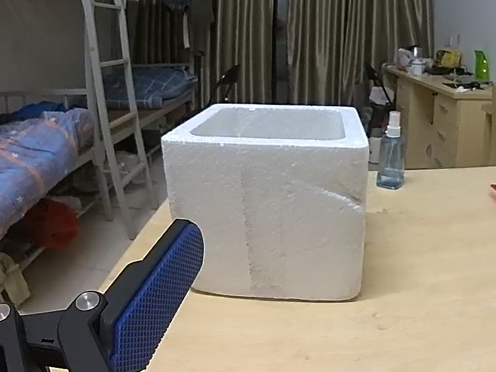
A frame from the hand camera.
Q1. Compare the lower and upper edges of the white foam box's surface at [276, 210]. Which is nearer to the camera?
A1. upper

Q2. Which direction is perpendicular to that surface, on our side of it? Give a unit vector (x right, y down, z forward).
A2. (-0.20, 0.39, -0.90)

